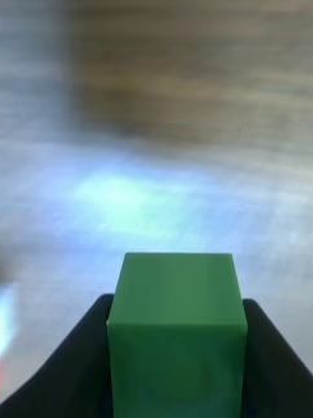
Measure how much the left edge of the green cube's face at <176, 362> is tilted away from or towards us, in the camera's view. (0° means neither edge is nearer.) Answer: 0°.
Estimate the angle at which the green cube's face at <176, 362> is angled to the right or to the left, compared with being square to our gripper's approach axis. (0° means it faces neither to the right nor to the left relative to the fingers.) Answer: 0°.
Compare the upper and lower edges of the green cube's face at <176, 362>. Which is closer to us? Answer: Upper.
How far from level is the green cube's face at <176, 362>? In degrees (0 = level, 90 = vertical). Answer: 8°.
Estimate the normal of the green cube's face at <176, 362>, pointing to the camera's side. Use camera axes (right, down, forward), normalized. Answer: (-0.05, 0.29, -0.96)
